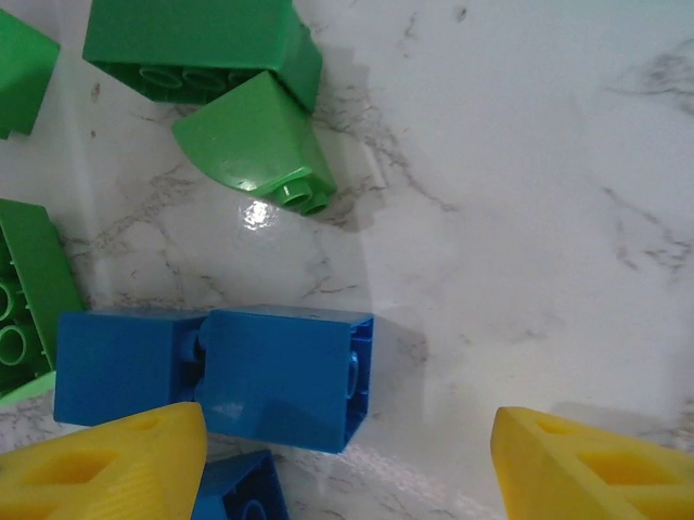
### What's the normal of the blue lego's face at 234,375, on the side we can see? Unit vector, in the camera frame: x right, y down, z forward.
(-0.25, -0.05, -0.97)

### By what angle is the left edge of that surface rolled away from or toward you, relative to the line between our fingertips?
away by 14 degrees

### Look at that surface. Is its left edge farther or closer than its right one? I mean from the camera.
farther

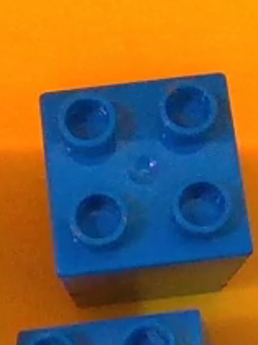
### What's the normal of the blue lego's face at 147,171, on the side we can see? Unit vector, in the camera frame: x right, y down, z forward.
(-0.01, -0.30, -0.95)

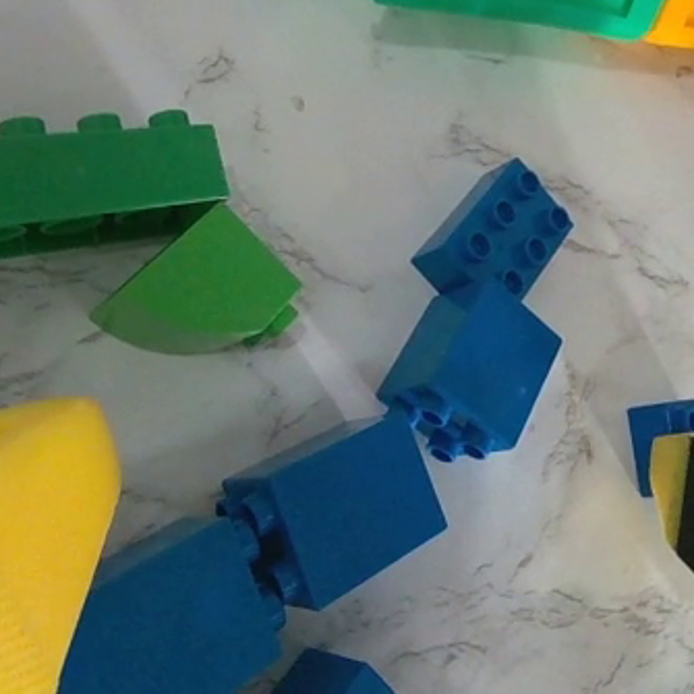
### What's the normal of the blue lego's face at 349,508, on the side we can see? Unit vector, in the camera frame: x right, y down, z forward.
(0.45, -0.15, -0.88)

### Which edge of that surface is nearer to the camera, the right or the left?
left

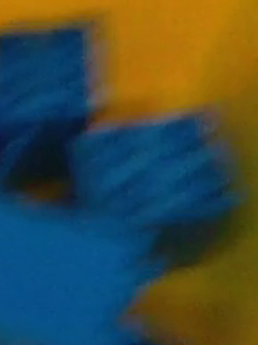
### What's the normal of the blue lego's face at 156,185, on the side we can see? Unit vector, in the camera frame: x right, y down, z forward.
(0.19, -0.49, -0.85)

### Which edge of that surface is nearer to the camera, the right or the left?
left

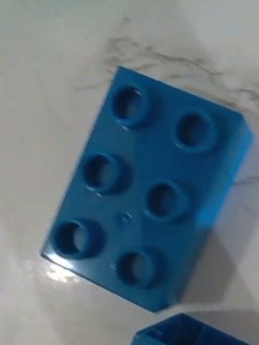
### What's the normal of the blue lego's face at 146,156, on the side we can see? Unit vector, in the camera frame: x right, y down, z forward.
(-0.32, -0.15, -0.94)

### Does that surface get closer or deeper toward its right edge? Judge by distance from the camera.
closer

